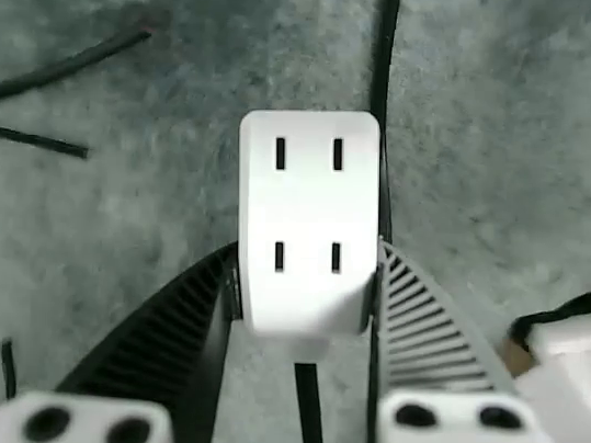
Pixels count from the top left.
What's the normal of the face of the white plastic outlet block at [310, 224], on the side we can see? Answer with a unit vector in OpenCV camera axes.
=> [-0.12, 0.13, -0.98]
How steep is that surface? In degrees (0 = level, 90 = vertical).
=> 18°
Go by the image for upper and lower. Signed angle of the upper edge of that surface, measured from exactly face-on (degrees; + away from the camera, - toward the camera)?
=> -8
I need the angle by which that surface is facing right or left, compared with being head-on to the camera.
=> left by 5°
